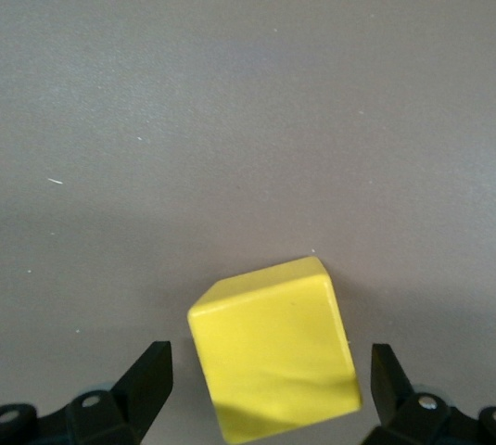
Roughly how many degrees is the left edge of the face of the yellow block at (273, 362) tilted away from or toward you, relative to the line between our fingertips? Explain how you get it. Normal (right, down, forward): [-0.10, 0.04, -0.99]
Line between the fingertips: [0.99, -0.01, -0.13]
Result: Toward by 2°.
